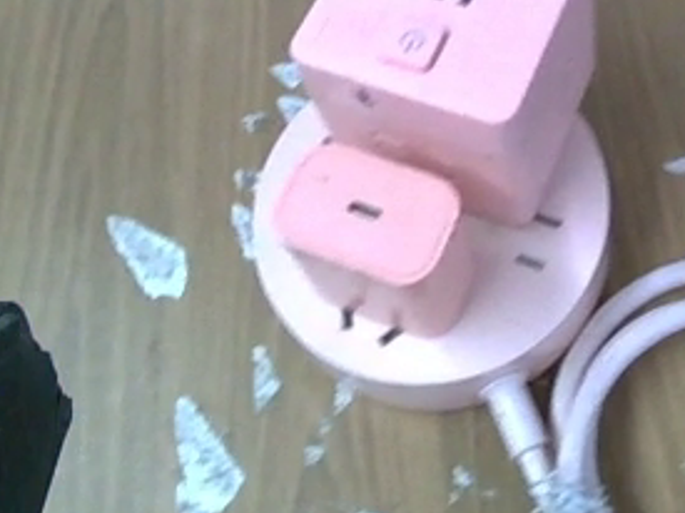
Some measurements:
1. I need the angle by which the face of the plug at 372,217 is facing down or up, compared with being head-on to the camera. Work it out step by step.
Normal (right, down, forward): x=-0.23, y=-0.32, z=-0.92
Result: up by 21°
